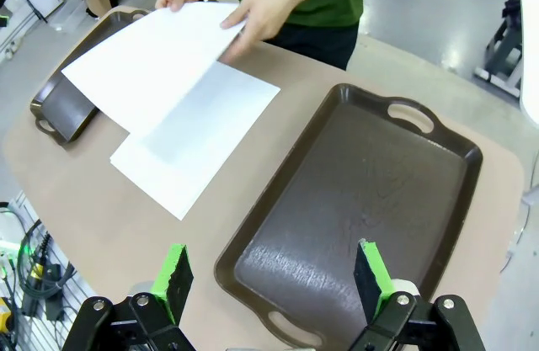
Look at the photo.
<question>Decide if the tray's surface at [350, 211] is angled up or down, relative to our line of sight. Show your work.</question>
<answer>Normal (right, down, forward): [-0.15, -0.38, -0.91]
Result: up</answer>
